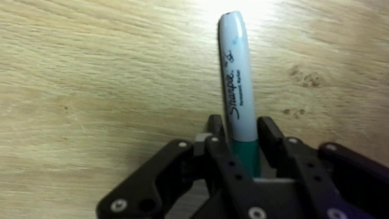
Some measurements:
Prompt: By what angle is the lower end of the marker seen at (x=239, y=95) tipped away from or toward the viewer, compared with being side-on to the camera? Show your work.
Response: Ends: lower (x=247, y=177); upper (x=231, y=11)
Axis, upper to lower (right, down, forward): x=0.13, y=0.98, z=0.16
Result: 8 degrees away from the viewer

